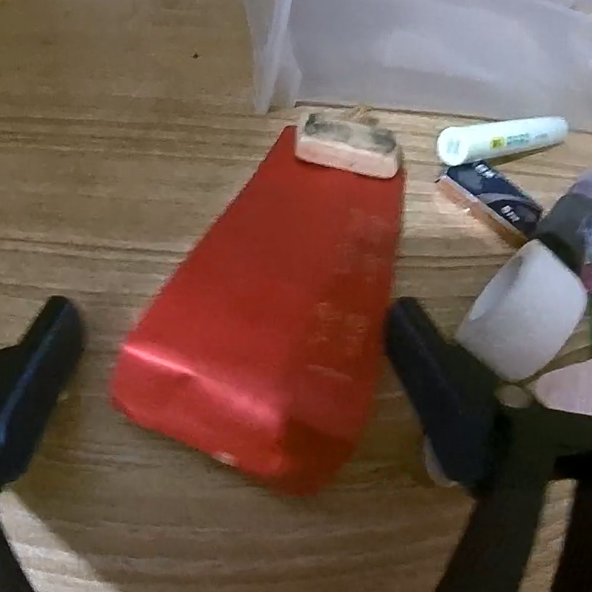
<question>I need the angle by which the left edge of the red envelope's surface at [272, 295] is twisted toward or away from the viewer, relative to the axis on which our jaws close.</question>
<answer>Toward by 11°</answer>
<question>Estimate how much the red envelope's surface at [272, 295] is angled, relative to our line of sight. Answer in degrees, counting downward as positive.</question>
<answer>-42</answer>
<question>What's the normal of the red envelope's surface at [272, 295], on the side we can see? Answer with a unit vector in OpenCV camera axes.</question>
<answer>[0.29, -0.64, -0.71]</answer>
